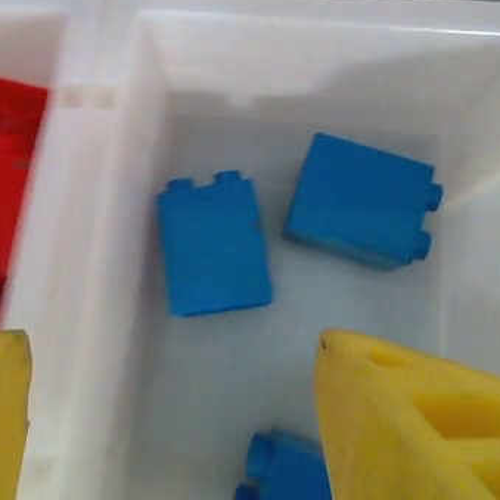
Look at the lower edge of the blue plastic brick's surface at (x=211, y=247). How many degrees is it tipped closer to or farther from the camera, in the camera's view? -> 8 degrees closer
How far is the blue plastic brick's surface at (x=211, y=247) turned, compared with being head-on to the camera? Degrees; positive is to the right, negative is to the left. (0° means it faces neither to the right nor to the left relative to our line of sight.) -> -3
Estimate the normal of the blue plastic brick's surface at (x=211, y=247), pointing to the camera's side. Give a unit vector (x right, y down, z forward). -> x=0.01, y=-0.13, z=-0.99
